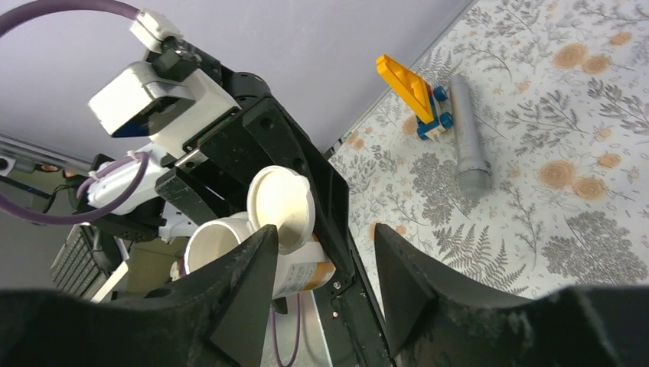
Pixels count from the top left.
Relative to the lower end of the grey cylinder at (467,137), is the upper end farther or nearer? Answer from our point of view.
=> farther
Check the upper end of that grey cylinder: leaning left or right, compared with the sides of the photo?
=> left
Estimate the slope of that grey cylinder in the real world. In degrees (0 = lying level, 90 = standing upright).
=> 5 deg
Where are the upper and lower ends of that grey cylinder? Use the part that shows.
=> (456,75) and (477,199)
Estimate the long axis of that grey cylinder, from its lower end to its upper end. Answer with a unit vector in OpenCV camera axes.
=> (0.09, -0.85, 0.52)
